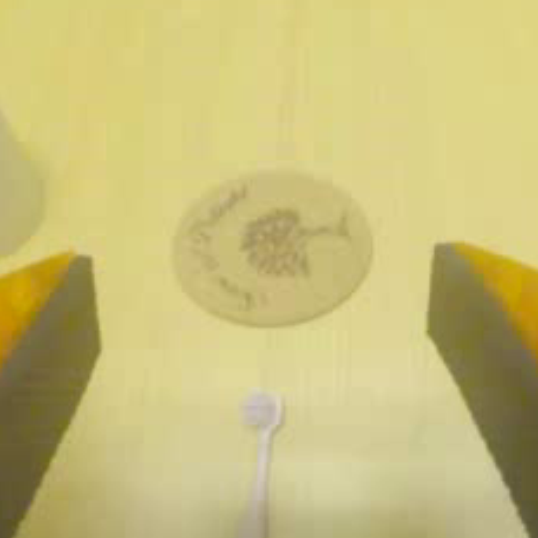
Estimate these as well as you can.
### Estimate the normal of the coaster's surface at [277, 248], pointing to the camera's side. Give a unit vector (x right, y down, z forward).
(-0.05, -0.43, -0.90)

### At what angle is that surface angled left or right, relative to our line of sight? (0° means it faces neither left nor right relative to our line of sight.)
3° left

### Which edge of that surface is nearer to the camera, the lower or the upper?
the lower edge

